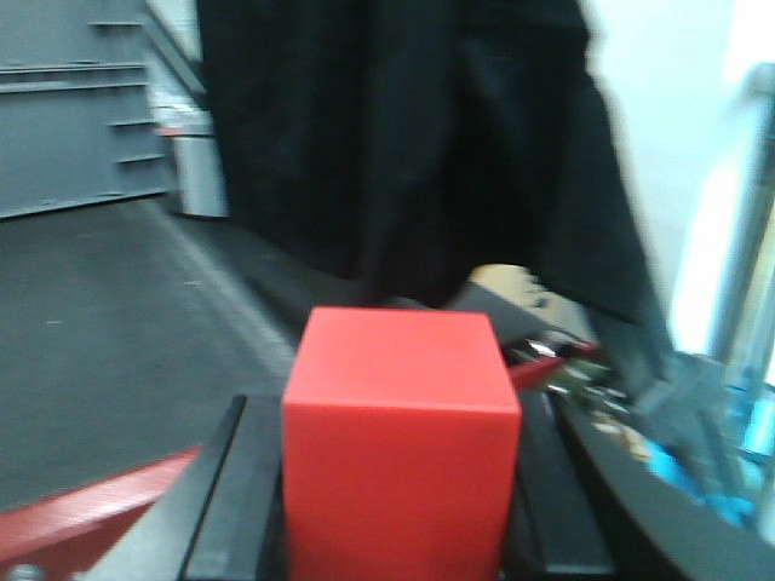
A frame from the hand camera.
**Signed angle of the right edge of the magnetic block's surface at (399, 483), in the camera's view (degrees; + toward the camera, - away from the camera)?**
-2

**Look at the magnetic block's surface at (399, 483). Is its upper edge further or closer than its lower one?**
Closer

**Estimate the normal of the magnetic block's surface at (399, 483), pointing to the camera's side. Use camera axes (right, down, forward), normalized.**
x=0.01, y=0.35, z=-0.93

